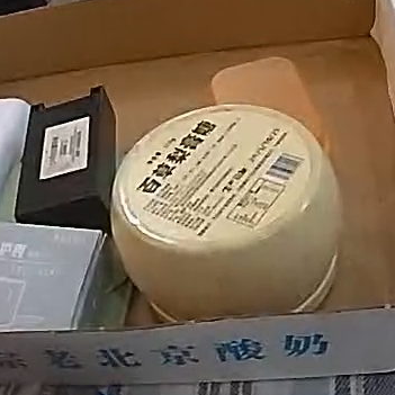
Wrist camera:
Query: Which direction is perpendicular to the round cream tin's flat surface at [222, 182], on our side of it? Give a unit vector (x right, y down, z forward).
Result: (-0.19, -0.69, -0.70)
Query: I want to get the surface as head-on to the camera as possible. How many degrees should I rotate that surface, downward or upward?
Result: turn it 45 degrees downward
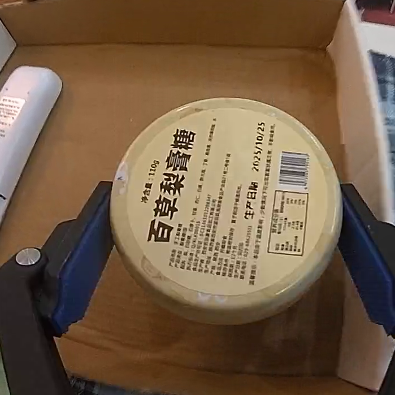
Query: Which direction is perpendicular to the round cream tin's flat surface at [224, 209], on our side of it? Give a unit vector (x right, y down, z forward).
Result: (-0.07, -0.35, -0.94)
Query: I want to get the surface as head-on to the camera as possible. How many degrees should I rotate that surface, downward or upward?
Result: turn it 18 degrees downward
